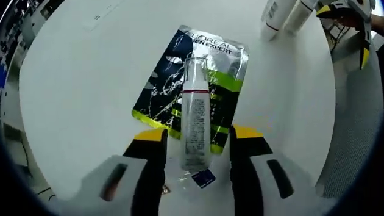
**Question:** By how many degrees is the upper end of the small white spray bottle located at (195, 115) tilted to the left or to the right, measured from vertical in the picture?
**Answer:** 0 degrees

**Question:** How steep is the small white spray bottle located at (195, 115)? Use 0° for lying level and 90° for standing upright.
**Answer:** 1 degree

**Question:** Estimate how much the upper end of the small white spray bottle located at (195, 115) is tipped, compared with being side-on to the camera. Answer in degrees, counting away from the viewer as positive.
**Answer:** 8

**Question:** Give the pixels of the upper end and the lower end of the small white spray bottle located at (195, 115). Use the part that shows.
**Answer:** (195, 57) and (195, 172)

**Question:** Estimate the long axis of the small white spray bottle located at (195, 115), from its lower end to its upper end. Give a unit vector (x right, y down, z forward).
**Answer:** [0.00, -0.99, 0.17]

